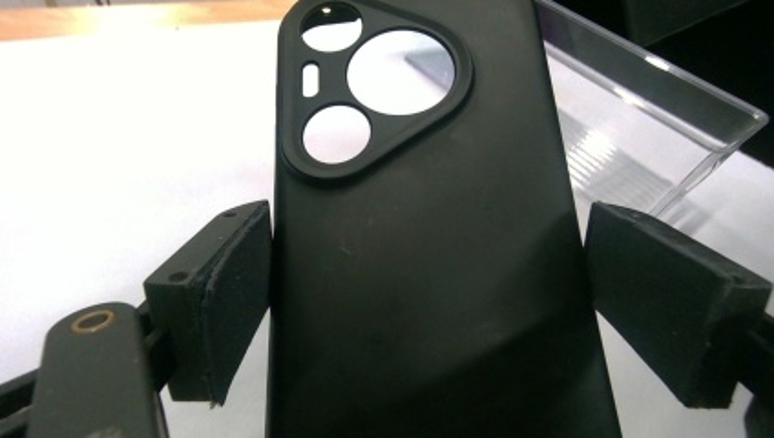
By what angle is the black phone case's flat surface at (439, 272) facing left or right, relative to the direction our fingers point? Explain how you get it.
Normal (right, down, forward): x=-0.06, y=-0.27, z=-0.96
Fingers: x=0.00, y=-0.30, z=0.95
Result: Left by 4°
